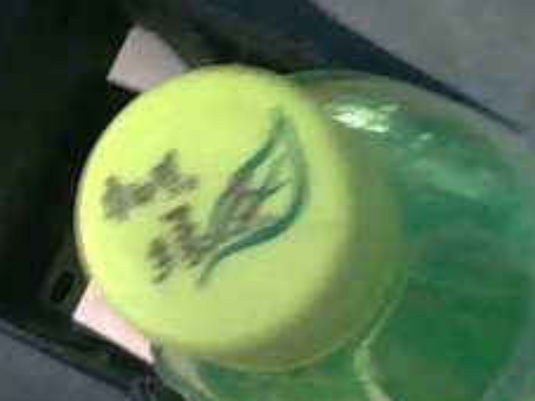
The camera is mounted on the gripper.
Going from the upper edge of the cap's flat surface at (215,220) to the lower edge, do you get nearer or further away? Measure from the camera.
nearer
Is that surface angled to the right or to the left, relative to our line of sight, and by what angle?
to the left by 19 deg
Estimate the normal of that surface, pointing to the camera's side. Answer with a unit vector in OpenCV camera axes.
x=-0.26, y=-0.16, z=-0.95
